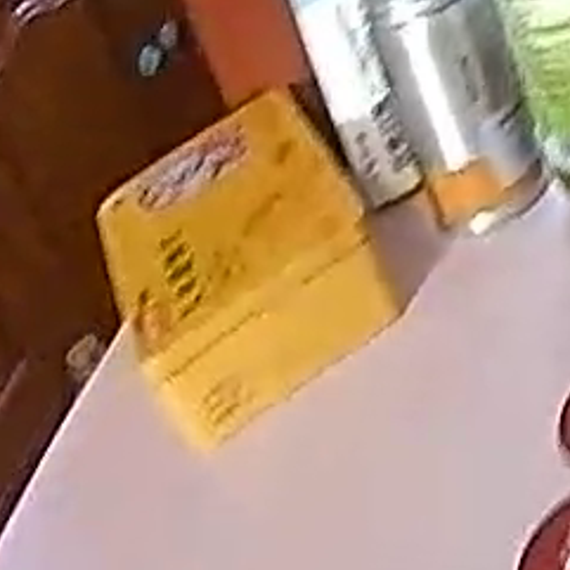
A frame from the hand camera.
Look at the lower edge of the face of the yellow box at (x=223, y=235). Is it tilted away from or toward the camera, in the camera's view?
toward
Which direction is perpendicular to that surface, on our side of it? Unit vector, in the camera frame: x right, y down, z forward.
x=-0.44, y=-0.77, z=-0.47
